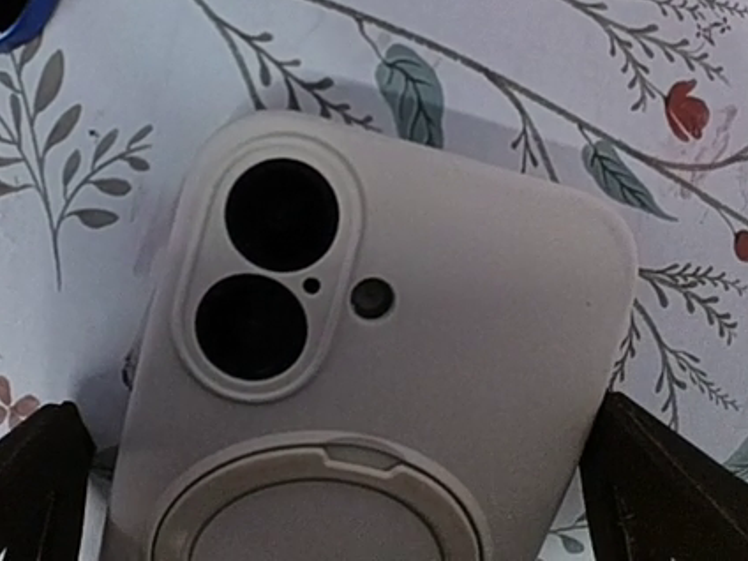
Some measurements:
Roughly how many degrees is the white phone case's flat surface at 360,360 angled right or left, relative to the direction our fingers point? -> 0°
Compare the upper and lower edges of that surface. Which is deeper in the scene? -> lower
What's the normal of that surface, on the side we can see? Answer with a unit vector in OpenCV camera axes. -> (0.08, 0.13, -0.99)
